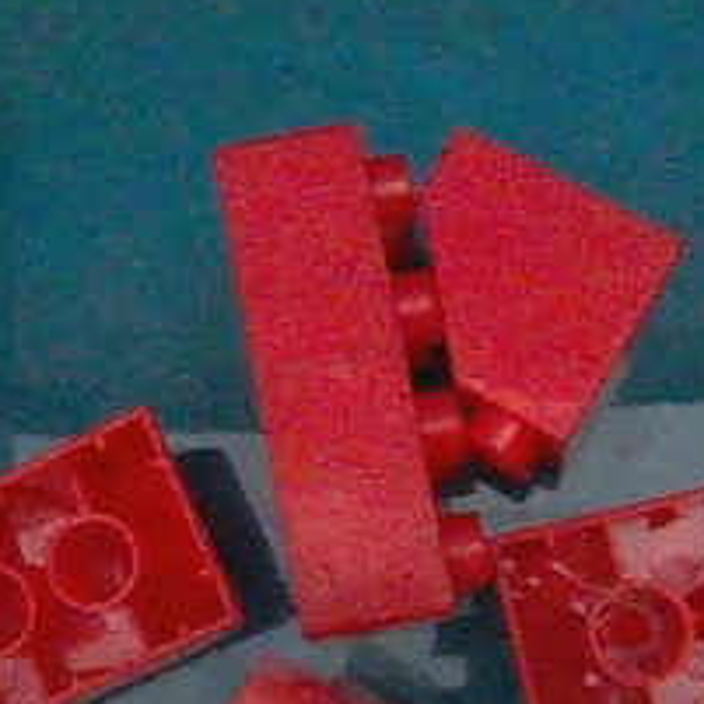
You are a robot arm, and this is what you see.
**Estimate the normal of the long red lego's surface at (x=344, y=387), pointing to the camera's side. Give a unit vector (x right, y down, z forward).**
x=-0.09, y=-0.20, z=-0.97

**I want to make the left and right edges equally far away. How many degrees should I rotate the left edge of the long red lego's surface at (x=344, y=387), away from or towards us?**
turn it towards us by 6 degrees

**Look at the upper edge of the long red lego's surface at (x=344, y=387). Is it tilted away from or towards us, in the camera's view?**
away from us

